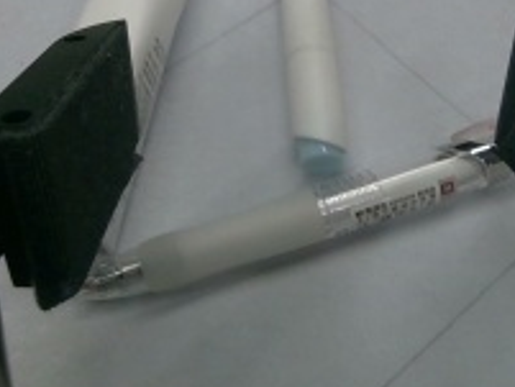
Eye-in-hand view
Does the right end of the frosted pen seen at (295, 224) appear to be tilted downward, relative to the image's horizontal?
no
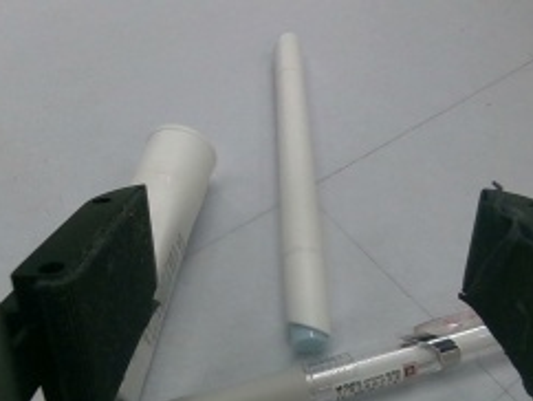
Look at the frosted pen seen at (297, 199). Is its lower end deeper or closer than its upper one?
closer
